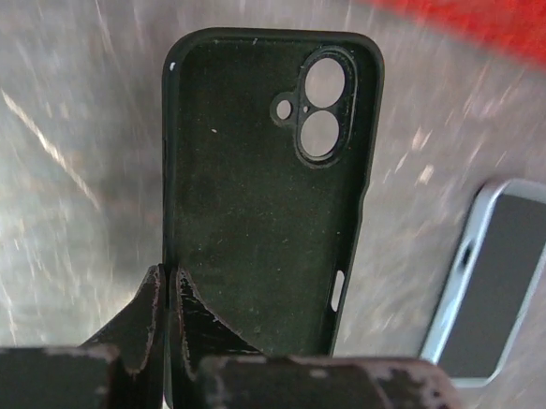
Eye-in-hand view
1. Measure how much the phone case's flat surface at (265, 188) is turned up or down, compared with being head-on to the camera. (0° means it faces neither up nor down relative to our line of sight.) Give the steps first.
Normal (right, down, forward): [0.38, 0.21, -0.90]
Result: Down by 11°
